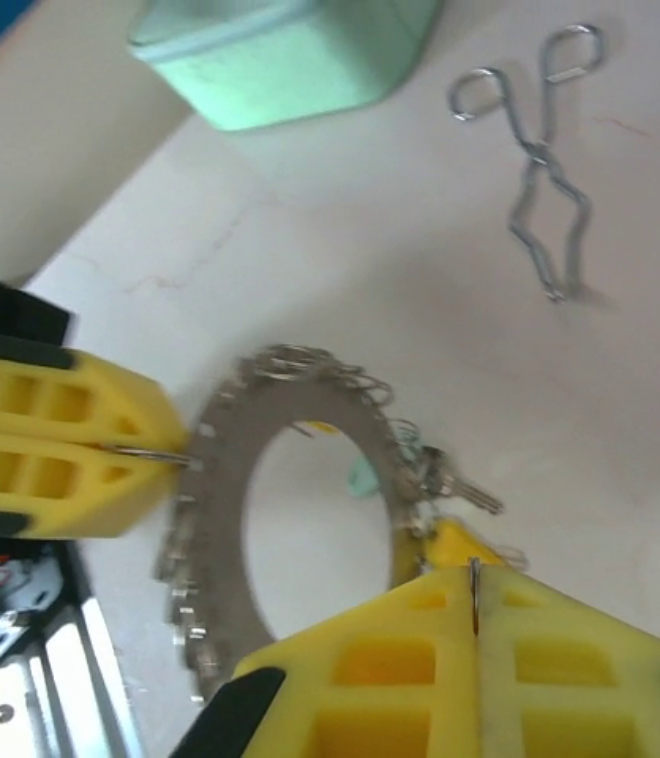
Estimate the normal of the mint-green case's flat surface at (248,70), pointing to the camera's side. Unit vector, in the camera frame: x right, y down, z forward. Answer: x=-0.34, y=0.90, z=-0.26
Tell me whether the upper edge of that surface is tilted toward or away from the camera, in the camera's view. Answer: Toward the camera.
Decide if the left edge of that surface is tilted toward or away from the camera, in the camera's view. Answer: Away from the camera.
